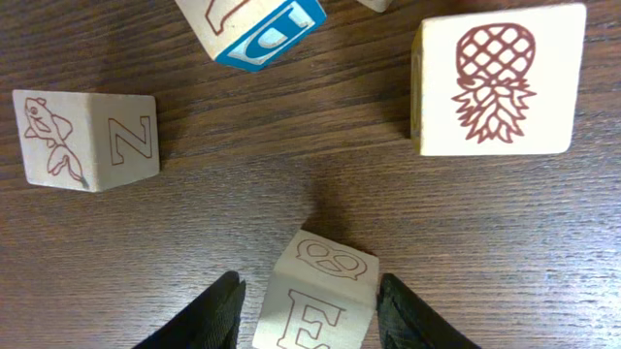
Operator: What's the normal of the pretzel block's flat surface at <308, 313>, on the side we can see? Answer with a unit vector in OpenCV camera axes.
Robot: (-0.12, 0.10, -0.99)
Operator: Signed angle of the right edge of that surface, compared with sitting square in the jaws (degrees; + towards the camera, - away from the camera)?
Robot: 7
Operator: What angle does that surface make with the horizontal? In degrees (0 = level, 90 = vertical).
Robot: 8 degrees.
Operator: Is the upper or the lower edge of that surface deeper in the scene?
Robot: The lower edge.
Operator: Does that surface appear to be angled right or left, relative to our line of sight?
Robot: Left.
